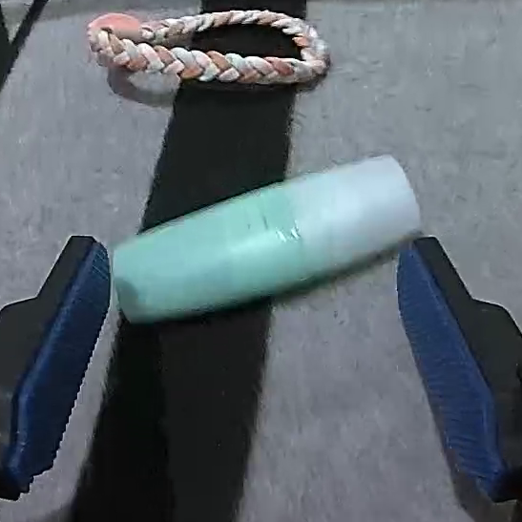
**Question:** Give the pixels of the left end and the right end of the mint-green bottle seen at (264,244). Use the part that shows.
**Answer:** (113,290) and (413,191)

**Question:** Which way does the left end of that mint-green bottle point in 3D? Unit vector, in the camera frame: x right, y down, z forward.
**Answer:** (-0.95, 0.31, 0.07)

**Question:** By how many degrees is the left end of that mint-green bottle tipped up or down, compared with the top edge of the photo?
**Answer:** 18° down

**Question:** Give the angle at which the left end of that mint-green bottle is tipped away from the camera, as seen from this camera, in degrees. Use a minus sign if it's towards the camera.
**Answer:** 3

